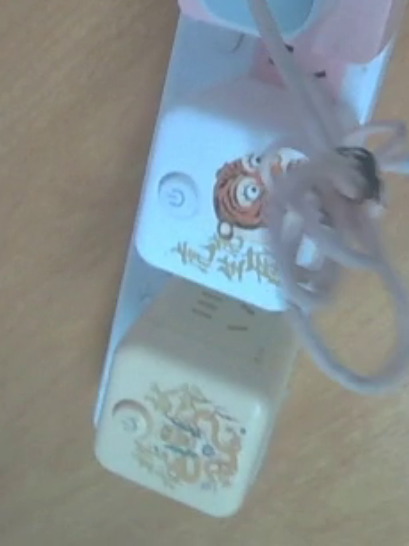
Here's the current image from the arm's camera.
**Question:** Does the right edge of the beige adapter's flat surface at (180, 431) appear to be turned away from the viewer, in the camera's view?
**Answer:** nope

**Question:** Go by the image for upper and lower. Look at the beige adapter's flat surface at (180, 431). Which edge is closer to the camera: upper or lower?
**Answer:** the upper edge

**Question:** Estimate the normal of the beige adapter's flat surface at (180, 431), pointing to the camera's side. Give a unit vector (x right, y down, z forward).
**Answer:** (-0.31, 0.43, -0.85)

